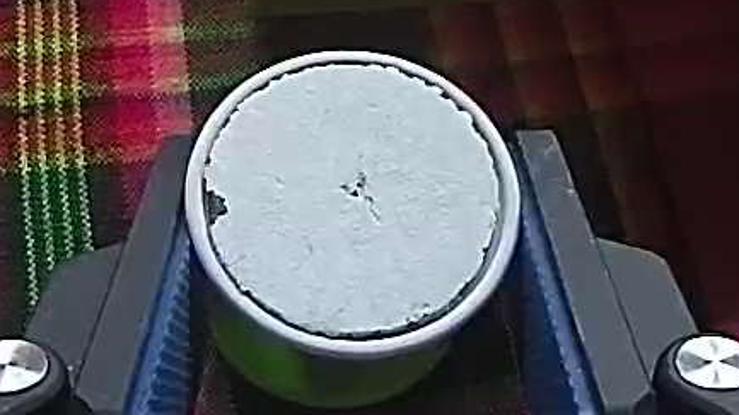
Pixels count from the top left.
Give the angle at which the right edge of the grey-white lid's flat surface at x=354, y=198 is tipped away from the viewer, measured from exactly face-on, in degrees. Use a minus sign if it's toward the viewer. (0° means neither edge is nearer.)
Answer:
5
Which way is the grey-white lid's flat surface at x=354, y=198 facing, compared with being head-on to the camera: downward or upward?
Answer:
up
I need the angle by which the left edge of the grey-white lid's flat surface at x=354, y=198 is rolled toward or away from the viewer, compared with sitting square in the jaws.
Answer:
4° toward
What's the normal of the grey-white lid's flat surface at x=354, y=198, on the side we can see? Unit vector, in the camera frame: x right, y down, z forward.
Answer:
x=0.09, y=-0.36, z=-0.93
